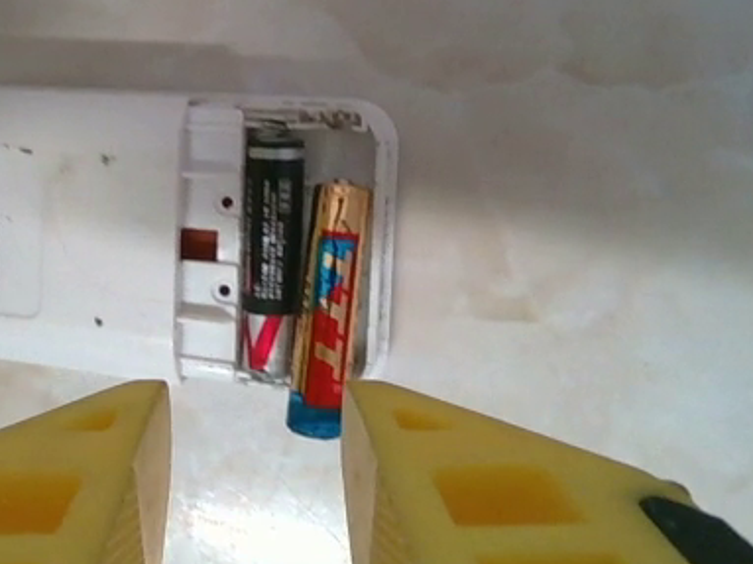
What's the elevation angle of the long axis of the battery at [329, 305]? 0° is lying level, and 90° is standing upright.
3°
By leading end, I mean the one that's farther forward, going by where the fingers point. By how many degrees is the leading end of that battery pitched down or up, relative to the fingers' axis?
Up by 65°
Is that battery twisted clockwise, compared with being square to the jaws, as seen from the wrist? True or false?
True
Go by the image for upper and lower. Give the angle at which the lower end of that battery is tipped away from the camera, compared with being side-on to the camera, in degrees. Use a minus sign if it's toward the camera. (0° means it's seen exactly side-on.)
13
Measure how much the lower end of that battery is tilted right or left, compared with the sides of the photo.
Left by 9°
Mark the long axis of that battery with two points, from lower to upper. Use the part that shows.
[310, 437] and [348, 181]
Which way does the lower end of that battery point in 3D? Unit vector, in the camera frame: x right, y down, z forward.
[-0.16, 0.97, 0.19]
